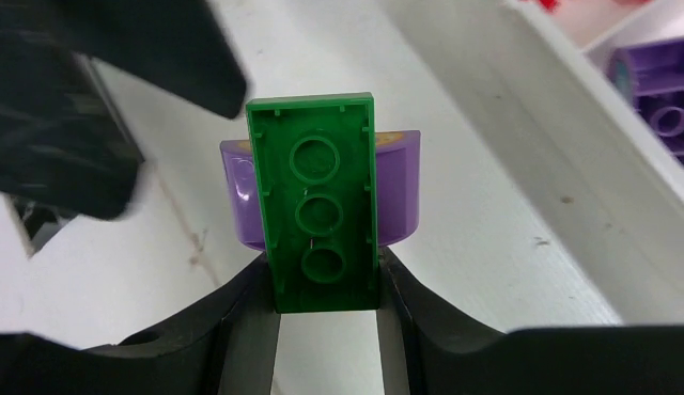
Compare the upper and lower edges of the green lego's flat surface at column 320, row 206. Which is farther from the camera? The lower edge.
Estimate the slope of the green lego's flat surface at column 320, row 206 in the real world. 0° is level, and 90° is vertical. 33°.
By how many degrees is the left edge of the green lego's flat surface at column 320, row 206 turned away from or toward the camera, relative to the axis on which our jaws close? Toward the camera by 3°.
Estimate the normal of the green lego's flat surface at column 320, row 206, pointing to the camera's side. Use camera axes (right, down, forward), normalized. x=0.05, y=0.34, z=-0.94
